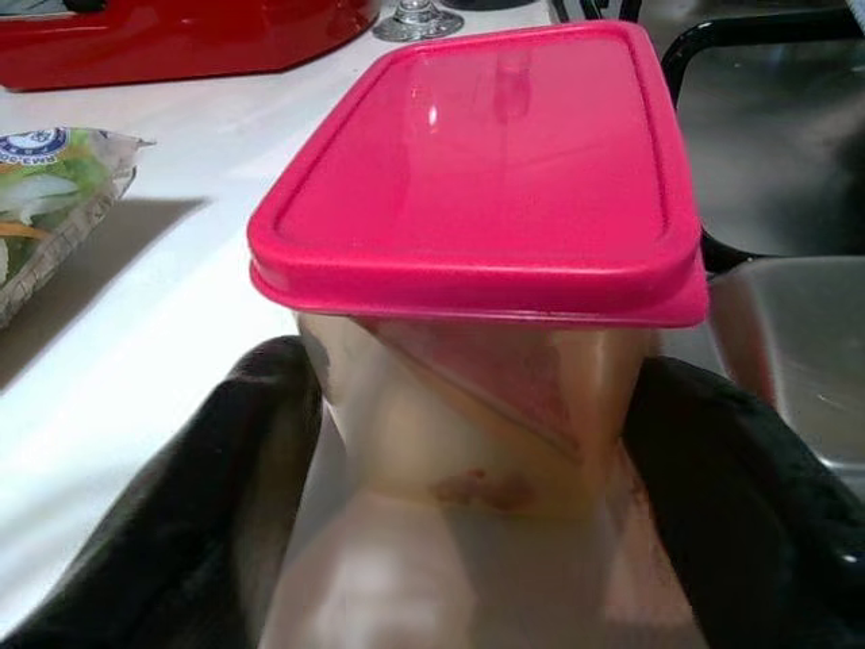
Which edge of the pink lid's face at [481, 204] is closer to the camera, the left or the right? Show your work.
Normal (right, down, forward): x=-0.13, y=-0.75, z=-0.65
Result: right
